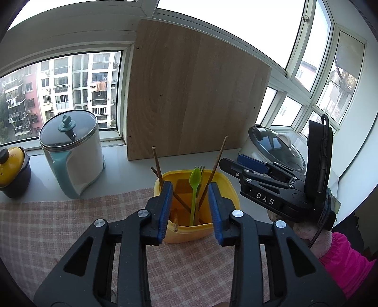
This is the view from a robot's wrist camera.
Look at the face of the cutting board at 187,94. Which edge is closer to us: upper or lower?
The upper edge
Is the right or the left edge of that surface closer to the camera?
The left edge
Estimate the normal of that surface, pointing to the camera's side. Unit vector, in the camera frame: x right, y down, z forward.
[0.45, 0.54, -0.71]
